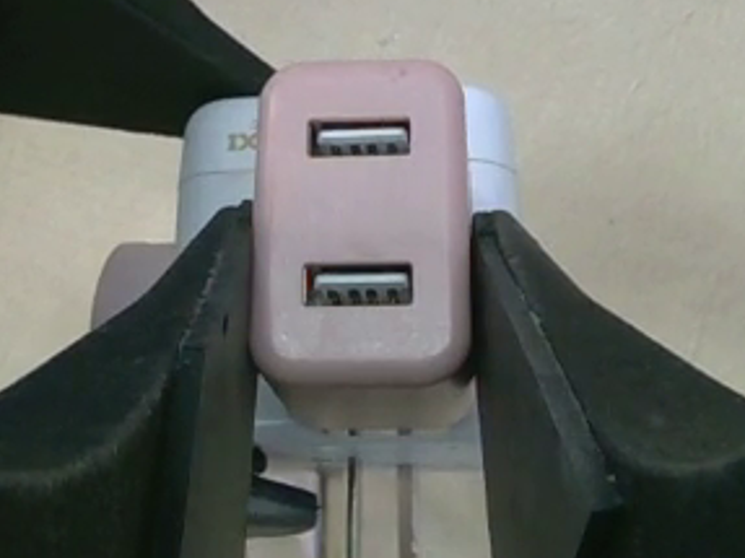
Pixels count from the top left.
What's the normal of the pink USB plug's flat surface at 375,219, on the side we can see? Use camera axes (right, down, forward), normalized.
(-0.08, -0.23, -0.97)
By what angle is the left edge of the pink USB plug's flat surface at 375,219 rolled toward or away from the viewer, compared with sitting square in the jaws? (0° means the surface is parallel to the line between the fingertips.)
away by 4 degrees
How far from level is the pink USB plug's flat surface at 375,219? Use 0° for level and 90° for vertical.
19 degrees
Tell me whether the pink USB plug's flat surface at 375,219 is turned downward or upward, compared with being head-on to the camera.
up
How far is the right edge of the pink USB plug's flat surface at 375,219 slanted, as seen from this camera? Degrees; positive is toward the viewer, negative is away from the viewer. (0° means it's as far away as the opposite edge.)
5
